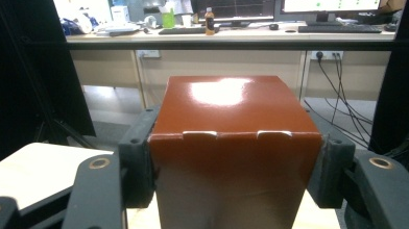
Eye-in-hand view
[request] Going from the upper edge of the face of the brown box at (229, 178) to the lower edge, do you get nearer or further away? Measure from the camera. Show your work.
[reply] Normal (right, down, forward): x=0.02, y=0.51, z=-0.86
Result: Further away.
